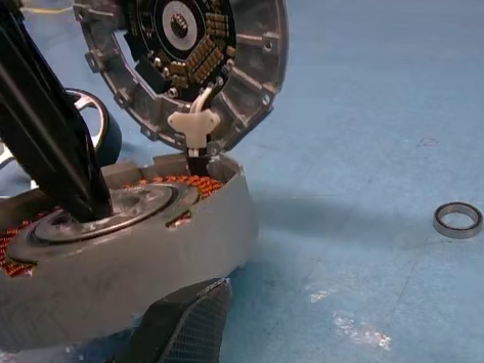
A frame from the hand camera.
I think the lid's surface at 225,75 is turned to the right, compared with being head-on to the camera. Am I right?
No

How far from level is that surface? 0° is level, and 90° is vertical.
71 degrees

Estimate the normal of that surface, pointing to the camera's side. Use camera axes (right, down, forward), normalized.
x=-0.43, y=0.30, z=-0.85

